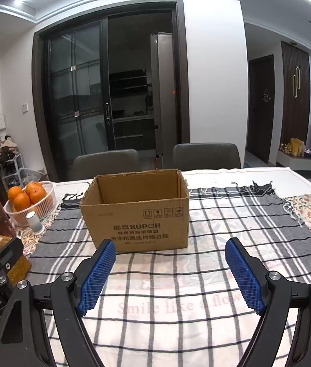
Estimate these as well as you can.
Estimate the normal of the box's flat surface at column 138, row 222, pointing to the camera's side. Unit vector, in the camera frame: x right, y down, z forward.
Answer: x=0.01, y=0.47, z=-0.88
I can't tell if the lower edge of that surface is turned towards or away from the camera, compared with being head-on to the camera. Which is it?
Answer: away
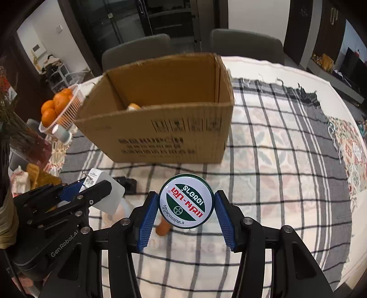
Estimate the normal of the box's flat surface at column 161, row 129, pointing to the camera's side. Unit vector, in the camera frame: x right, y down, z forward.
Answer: x=-0.07, y=0.87, z=-0.49
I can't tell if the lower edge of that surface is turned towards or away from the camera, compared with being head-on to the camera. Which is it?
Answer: away
